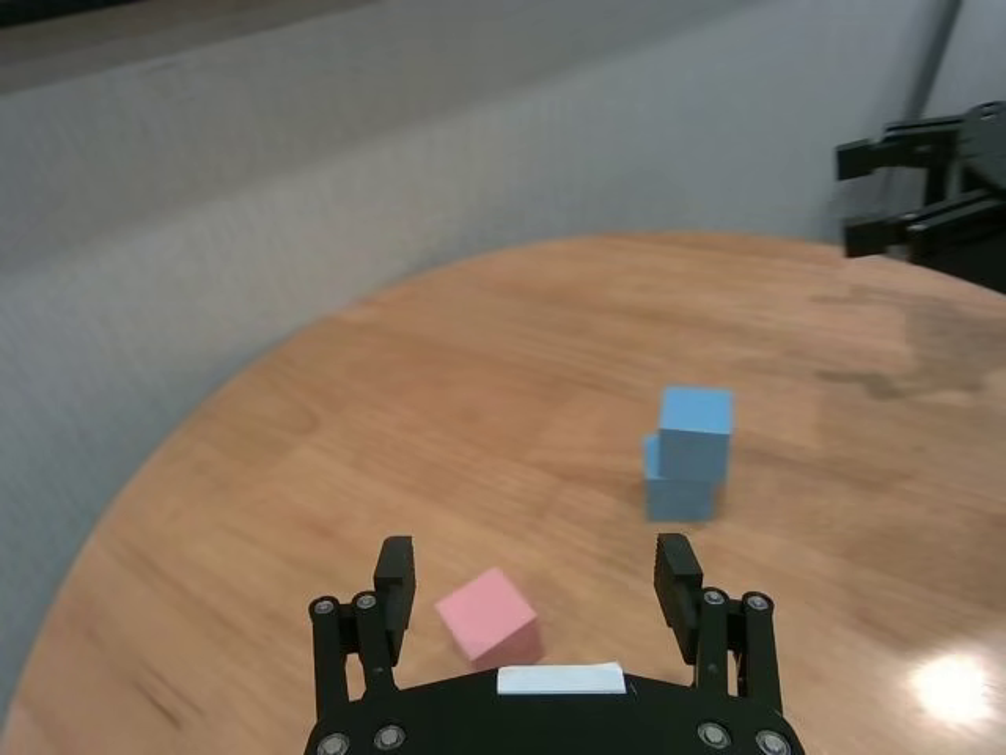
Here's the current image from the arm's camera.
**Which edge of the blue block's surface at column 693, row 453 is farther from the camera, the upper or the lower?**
The lower edge

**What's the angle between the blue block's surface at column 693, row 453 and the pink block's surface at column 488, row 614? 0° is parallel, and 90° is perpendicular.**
89°

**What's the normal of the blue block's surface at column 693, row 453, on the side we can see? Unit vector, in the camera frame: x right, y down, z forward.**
[-0.25, 0.60, -0.76]

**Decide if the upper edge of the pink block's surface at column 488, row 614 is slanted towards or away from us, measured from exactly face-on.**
Away

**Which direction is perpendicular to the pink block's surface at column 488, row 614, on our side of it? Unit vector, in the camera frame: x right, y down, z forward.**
[-0.14, -0.79, -0.60]

